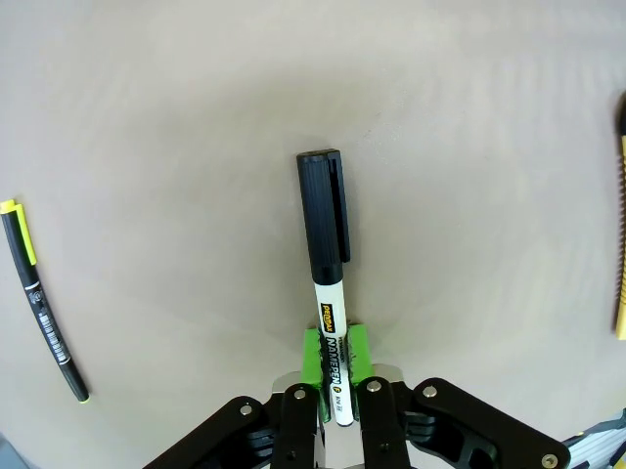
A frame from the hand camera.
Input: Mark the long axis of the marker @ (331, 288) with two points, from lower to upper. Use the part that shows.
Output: (340, 426) and (320, 150)
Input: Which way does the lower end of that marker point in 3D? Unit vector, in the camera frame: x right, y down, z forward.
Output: x=0.09, y=0.96, z=0.28
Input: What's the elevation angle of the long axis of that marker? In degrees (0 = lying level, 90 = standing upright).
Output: 3°.
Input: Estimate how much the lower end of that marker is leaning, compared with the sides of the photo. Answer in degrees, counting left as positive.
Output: -4
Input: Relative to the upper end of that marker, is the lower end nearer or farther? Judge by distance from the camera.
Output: Farther.
